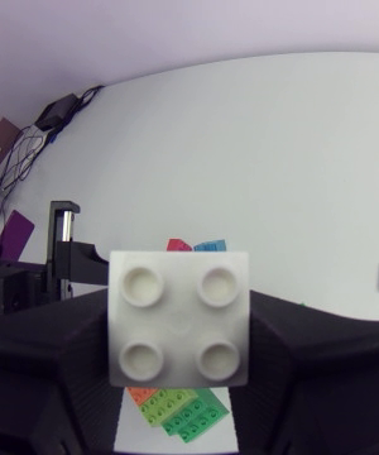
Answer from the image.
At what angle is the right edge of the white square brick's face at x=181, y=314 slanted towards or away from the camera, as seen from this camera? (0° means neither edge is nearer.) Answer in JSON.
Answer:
{"direction": "away", "degrees": 2}
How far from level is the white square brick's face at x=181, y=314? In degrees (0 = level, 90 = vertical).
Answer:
39 deg.
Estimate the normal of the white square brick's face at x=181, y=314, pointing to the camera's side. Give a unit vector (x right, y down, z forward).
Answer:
x=0.06, y=-0.14, z=-0.99
